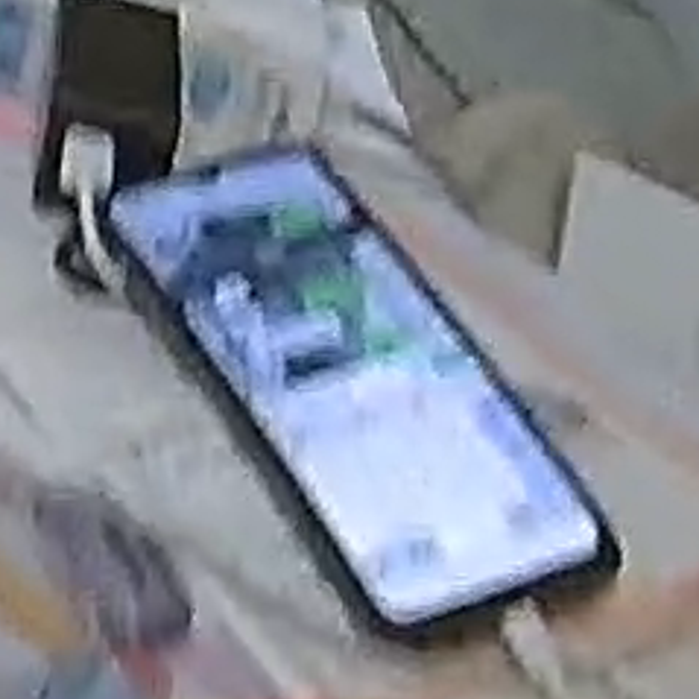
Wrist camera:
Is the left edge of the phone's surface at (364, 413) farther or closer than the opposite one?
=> closer
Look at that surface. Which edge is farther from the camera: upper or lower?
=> upper
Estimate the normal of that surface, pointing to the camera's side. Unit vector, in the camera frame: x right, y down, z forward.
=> (0.19, -0.74, -0.64)
